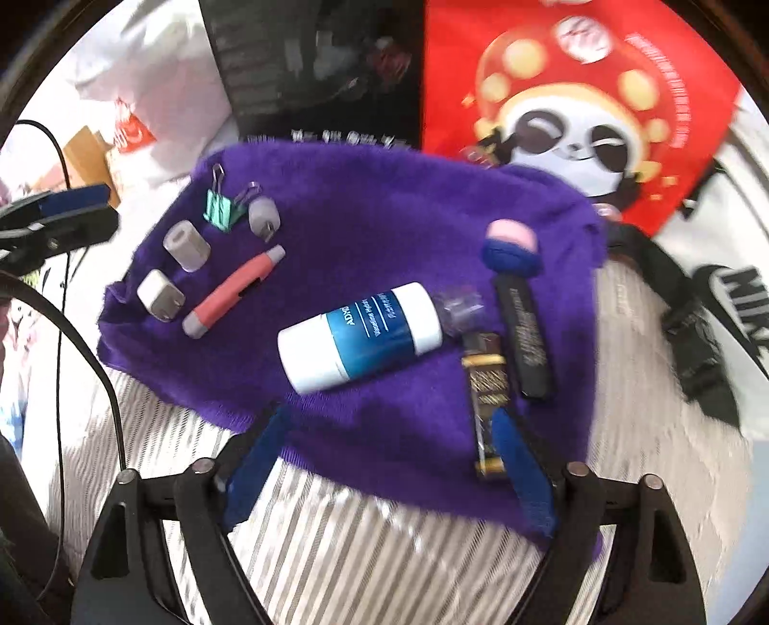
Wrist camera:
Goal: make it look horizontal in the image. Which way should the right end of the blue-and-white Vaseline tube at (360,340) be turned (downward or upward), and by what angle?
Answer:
turn it 19 deg down
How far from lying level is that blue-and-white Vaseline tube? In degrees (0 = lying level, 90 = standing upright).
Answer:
3 deg
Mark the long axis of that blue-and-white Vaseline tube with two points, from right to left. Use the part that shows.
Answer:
(437,313) and (283,367)
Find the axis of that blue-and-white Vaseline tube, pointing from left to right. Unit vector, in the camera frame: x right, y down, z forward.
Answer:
(0.94, -0.32, 0.13)
